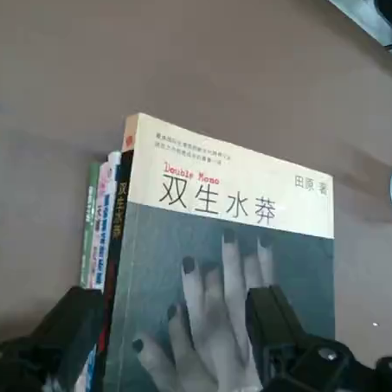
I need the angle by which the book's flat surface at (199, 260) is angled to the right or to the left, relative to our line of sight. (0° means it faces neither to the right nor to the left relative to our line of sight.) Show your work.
Normal (right, down, forward): (0.53, -0.10, -0.84)
Result: 33 deg to the right
